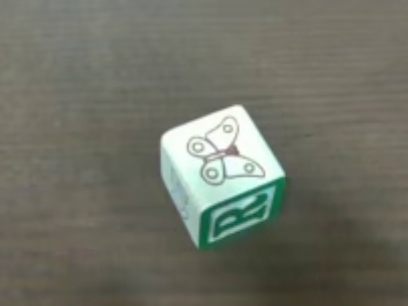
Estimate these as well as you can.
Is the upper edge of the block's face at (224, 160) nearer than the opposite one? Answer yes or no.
No.

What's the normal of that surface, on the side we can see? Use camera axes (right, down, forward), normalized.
x=0.00, y=-0.50, z=-0.86

